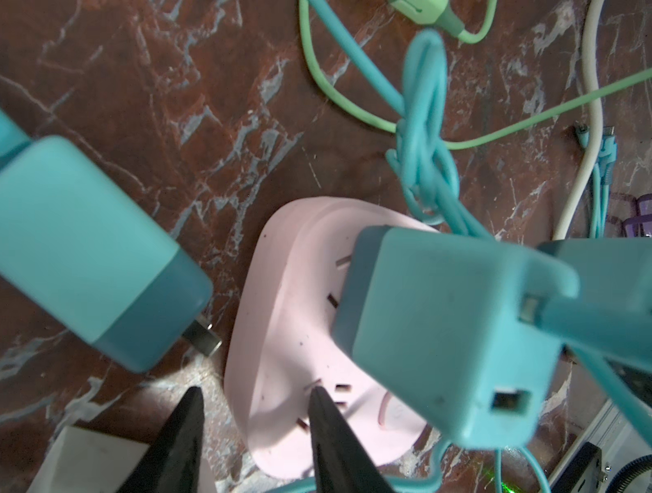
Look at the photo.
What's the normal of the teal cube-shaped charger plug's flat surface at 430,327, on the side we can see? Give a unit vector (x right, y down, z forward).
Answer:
[-0.77, -0.14, -0.62]
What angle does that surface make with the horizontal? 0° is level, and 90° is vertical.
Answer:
90°
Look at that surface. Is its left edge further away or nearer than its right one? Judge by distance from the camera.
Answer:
further away
